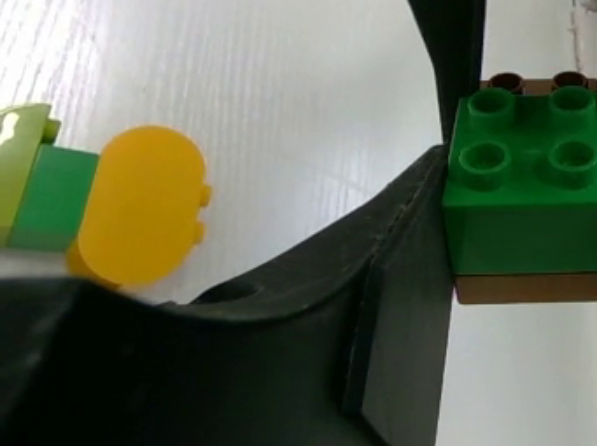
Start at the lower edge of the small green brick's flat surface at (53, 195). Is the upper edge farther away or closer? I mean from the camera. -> Farther away.
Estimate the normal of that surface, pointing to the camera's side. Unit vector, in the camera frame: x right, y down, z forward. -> x=0.34, y=-0.22, z=-0.91
